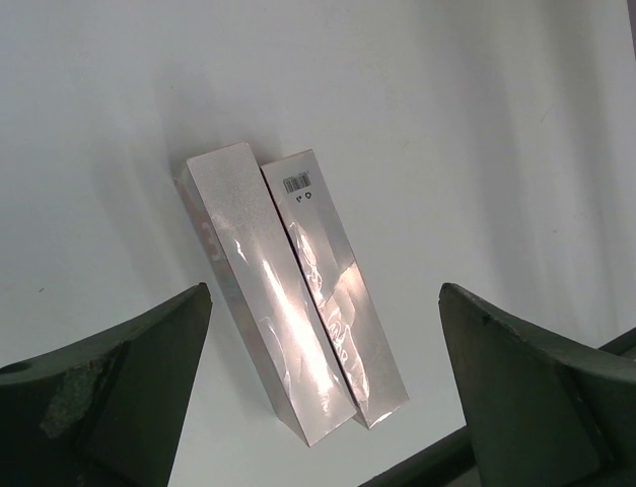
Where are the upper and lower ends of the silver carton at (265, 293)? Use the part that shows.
(205, 153) and (328, 436)
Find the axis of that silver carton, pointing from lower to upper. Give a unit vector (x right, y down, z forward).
x=-0.37, y=-0.92, z=-0.12
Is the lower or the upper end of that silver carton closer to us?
Upper
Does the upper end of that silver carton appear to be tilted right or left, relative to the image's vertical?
Left
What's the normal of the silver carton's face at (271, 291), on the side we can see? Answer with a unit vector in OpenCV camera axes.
x=0.44, y=-0.05, z=-0.90
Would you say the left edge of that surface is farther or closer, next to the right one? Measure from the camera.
Closer
